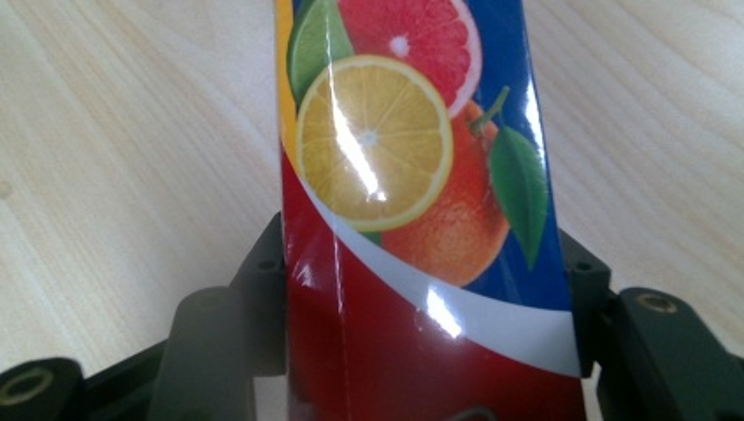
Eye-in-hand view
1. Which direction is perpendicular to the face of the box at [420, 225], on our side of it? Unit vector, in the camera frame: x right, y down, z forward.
x=-0.03, y=-0.13, z=-0.99
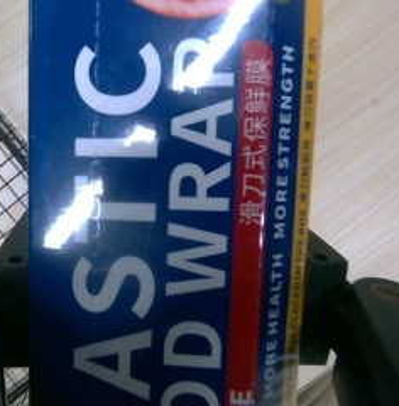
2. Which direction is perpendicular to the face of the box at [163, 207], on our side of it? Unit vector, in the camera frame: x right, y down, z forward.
x=0.19, y=0.12, z=-0.97
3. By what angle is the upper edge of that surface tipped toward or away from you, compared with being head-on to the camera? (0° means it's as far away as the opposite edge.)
7 degrees toward.
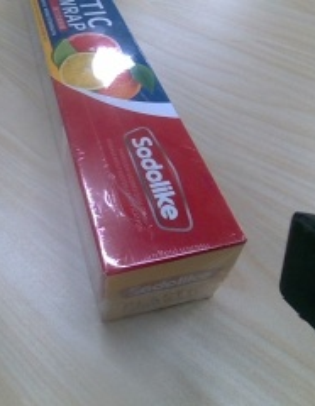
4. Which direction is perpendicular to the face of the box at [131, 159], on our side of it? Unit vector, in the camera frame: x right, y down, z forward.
x=0.12, y=-0.55, z=-0.82
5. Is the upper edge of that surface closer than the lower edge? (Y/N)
N
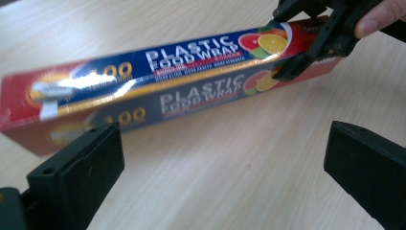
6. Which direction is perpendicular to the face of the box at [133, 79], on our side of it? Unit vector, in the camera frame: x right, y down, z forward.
x=0.14, y=-0.39, z=-0.91
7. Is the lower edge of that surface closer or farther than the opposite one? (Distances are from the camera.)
Closer.
